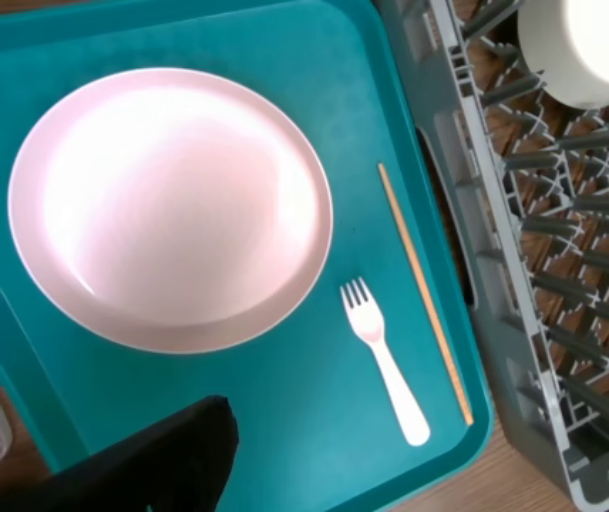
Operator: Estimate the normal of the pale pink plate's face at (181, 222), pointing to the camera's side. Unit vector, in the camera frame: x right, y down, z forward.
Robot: [0.03, 0.14, -0.99]
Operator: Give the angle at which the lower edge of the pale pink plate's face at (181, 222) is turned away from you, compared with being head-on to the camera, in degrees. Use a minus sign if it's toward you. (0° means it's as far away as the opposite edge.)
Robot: 4
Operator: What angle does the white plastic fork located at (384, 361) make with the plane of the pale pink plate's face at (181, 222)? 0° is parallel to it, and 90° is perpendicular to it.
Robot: 0 degrees
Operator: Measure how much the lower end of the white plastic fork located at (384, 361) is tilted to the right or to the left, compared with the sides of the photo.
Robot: Right by 24 degrees
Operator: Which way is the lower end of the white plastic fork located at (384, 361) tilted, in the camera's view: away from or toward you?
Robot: Away
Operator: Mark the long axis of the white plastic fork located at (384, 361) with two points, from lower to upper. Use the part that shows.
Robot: (422, 444) and (349, 282)
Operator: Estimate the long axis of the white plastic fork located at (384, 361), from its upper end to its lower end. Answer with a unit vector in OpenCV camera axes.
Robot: [0.40, 0.91, 0.14]
